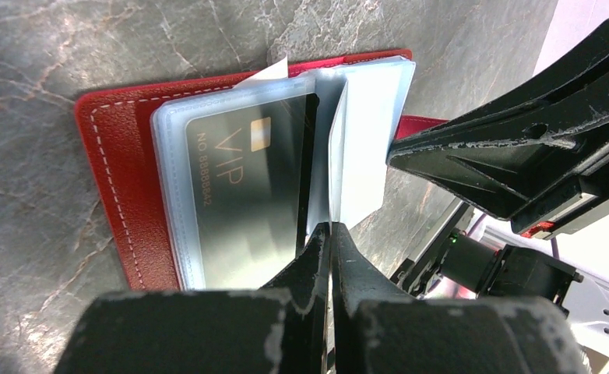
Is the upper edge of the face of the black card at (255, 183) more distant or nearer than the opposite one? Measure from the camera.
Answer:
nearer
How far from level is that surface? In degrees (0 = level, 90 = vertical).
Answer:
1°
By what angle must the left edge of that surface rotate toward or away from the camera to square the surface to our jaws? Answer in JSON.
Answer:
{"turn": "away", "degrees": 50}
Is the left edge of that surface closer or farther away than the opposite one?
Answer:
closer
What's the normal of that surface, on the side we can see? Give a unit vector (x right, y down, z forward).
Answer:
x=0.72, y=0.41, z=-0.56
